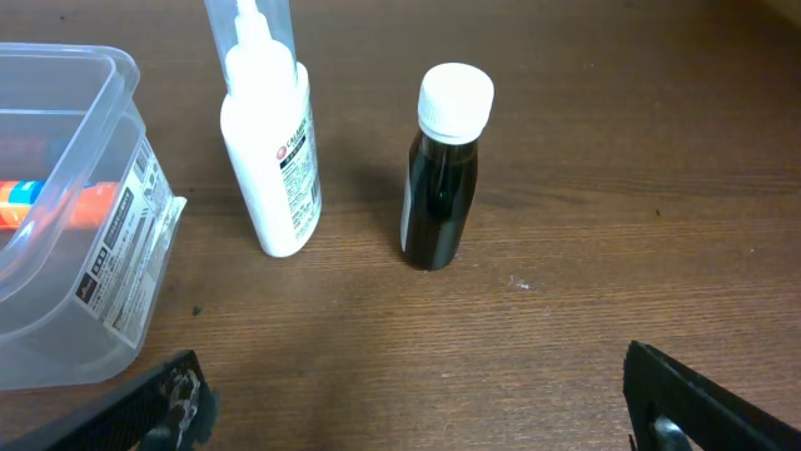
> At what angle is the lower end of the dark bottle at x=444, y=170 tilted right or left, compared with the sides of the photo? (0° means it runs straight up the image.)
10 deg left
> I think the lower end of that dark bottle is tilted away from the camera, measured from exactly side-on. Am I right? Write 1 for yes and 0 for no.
1
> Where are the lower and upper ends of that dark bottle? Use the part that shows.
x=426, y=270 and x=462, y=64
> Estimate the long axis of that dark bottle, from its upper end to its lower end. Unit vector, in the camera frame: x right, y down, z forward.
[-0.07, 0.73, 0.68]
